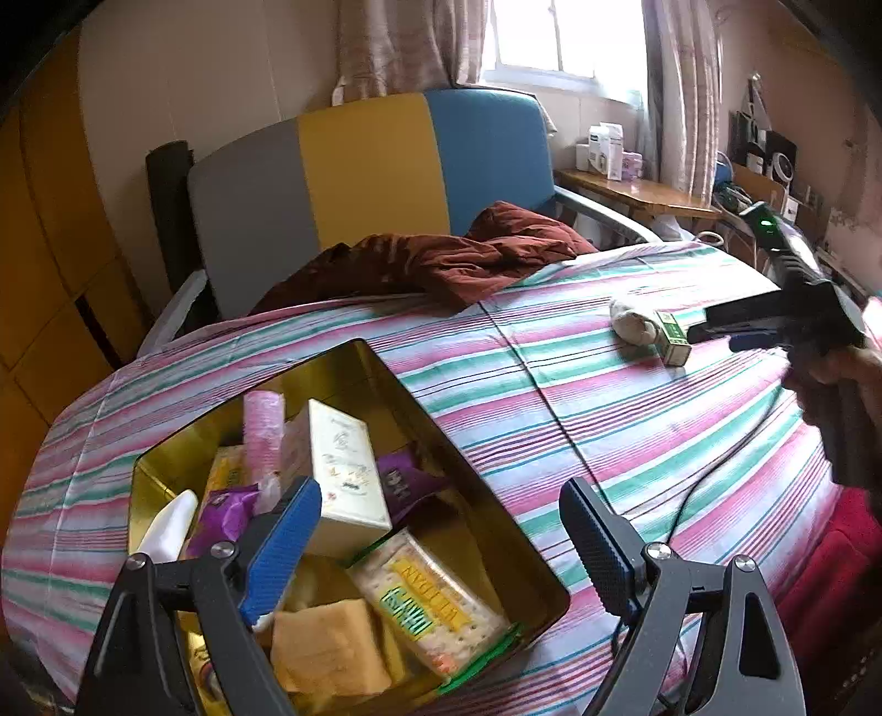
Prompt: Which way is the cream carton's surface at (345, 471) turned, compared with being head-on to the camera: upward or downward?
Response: Up

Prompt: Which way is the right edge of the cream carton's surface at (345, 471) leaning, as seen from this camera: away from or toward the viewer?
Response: Away

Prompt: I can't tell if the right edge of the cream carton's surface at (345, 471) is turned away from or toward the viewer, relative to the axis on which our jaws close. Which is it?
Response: Away

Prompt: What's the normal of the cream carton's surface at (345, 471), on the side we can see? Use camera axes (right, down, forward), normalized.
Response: x=0.66, y=-0.71, z=-0.23

